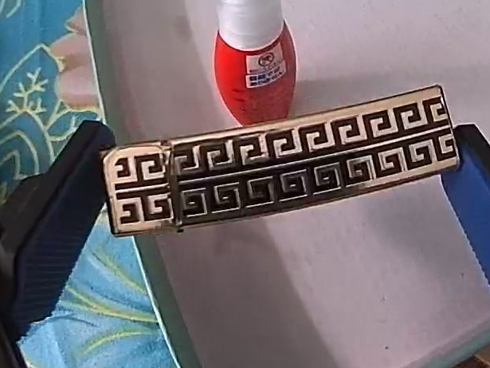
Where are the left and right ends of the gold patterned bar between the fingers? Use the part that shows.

(105, 200) and (451, 122)

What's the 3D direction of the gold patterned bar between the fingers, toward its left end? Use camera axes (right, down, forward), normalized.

[-0.98, 0.21, 0.03]

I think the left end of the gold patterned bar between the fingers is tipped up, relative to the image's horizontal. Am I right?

No

